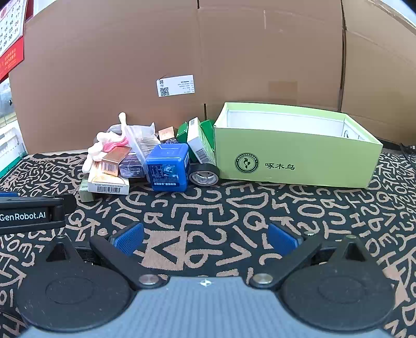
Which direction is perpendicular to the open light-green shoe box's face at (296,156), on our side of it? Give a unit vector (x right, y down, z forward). (-0.20, 0.53, -0.82)
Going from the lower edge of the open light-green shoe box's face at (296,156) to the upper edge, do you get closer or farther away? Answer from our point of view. closer
